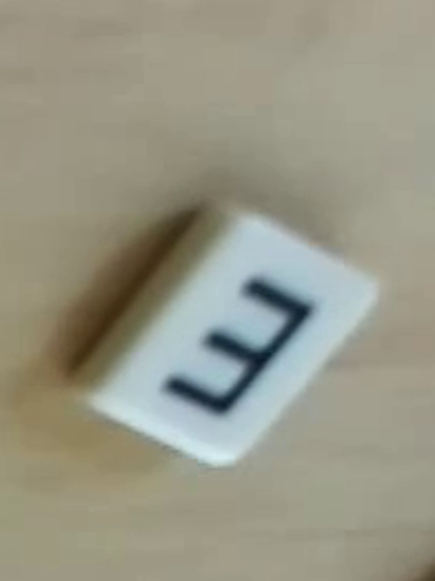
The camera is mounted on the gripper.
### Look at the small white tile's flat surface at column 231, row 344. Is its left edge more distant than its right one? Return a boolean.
False

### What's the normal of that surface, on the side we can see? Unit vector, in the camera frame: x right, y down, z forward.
x=0.57, y=0.35, z=-0.74

